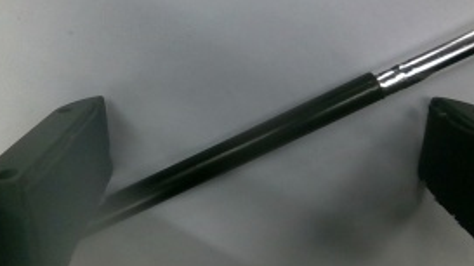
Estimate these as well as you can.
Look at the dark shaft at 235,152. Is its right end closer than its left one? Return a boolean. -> True
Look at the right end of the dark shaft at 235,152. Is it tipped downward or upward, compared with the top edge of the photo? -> Up
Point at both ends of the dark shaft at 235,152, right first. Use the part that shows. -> 379,83 and 85,222
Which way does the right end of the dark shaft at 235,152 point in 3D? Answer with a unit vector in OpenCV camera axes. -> (0.90, -0.43, -0.12)
